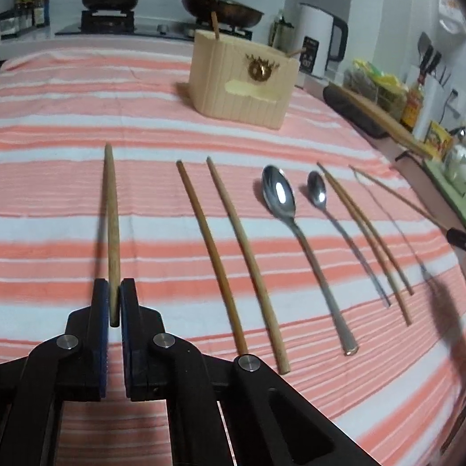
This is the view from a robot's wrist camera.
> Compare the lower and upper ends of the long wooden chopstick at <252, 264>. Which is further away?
The upper end.
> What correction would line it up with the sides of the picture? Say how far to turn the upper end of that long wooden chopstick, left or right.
Turn it 20° right.
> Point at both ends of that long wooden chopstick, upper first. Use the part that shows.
<206, 158> and <284, 374>
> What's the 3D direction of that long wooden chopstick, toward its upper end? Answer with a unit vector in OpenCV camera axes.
x=-0.30, y=-0.75, z=0.59
